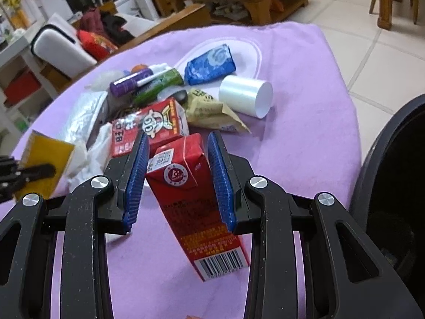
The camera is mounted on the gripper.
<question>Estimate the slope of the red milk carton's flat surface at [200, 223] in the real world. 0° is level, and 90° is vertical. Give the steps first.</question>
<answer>Normal (right, down, forward): x=0.01, y=0.35, z=-0.94
Up: x=-0.29, y=-0.54, z=-0.79
Result: 57°.</answer>
